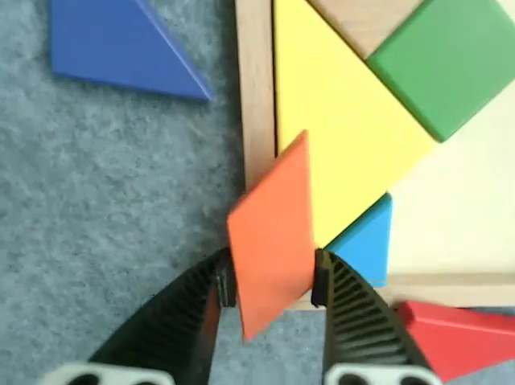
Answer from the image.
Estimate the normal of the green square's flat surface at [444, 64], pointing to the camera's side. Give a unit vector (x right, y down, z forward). x=-0.01, y=0.30, z=-0.95
